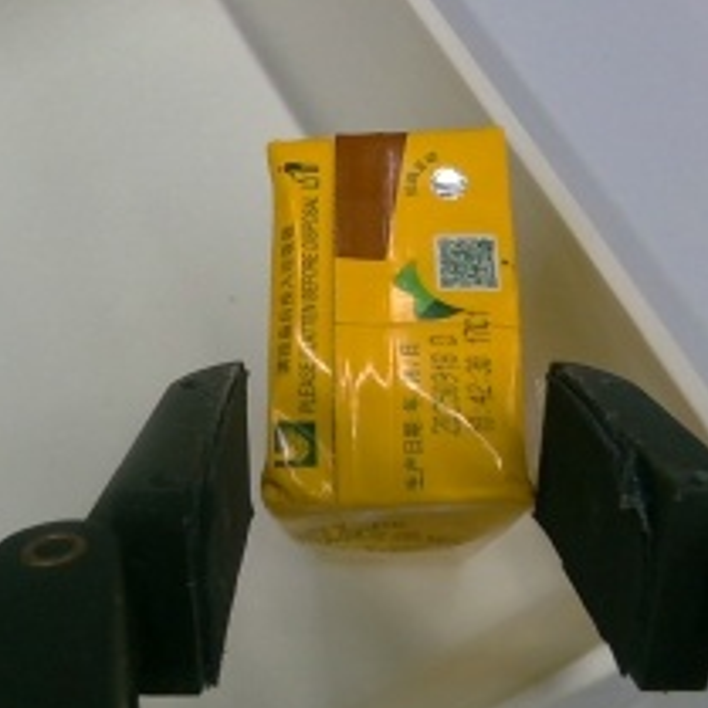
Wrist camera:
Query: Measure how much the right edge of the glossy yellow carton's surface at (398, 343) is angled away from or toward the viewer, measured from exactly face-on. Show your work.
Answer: Normal (right, down, forward): x=-0.05, y=-0.25, z=-0.97
Result: 0 degrees
